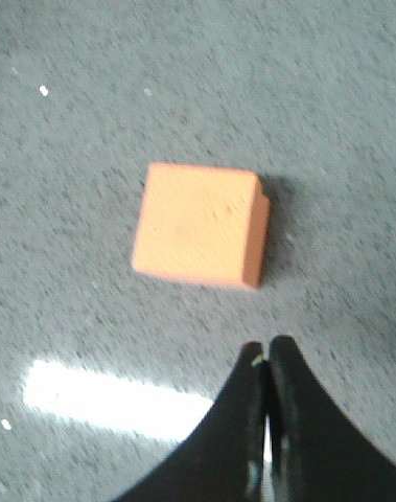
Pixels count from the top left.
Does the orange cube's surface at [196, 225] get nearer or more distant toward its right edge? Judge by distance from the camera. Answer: Nearer.
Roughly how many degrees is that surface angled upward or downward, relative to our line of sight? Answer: 12° up.
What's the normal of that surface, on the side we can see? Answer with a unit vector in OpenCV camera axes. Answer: (-0.24, -0.15, -0.96)
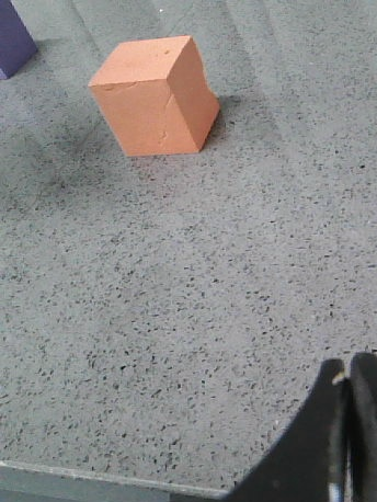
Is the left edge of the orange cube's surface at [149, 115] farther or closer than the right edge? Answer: Farther.
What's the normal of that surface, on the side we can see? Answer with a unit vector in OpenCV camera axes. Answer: (-0.29, 0.74, -0.61)
